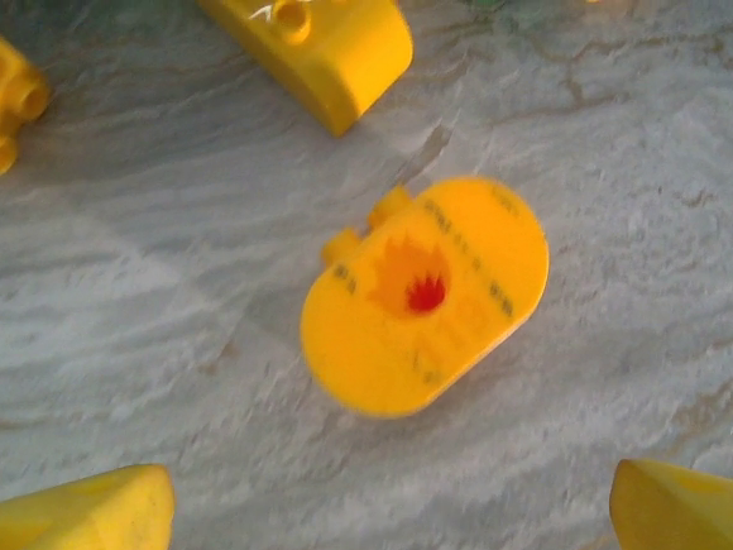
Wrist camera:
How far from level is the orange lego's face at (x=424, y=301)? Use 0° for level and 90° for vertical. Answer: 0 degrees
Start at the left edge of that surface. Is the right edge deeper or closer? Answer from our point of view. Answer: deeper
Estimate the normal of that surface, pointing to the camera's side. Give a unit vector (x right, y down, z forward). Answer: [0.10, -0.04, -0.99]
